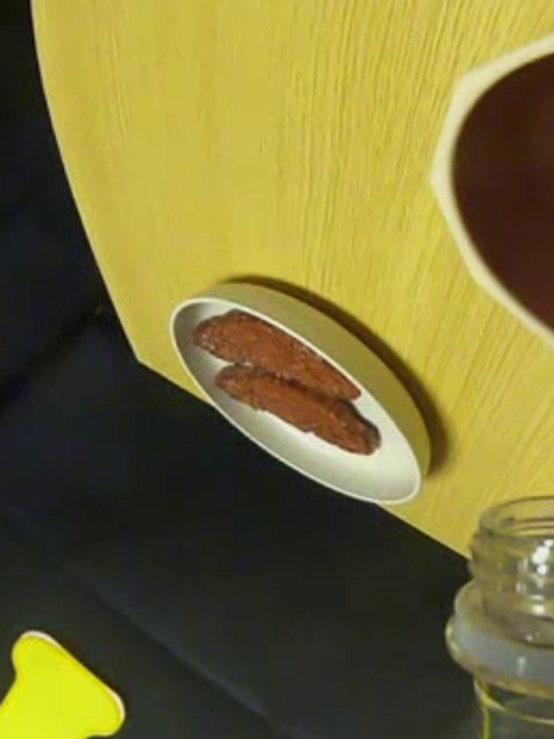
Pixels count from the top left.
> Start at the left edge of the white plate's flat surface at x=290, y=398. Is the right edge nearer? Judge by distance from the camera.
Yes
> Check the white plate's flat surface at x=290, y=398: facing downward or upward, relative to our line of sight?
Down
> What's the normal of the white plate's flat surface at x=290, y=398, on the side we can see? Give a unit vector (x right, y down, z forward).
(-0.62, 0.67, -0.41)
